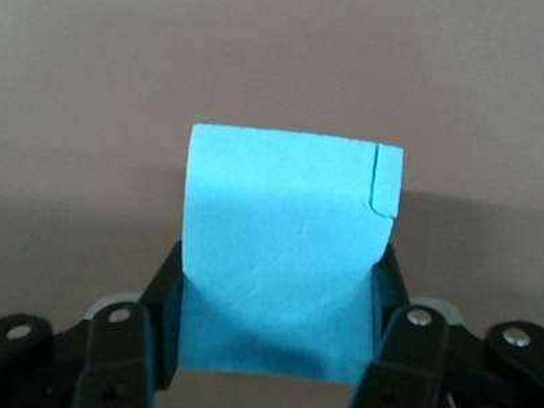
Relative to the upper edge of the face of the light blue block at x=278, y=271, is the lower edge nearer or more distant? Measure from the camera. more distant
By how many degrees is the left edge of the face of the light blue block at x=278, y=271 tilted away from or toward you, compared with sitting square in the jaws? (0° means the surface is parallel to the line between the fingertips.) toward by 2 degrees
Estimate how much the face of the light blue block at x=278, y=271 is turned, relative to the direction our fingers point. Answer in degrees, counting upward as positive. 5
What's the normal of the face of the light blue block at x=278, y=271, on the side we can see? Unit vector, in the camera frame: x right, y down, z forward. x=-0.05, y=0.22, z=-0.97
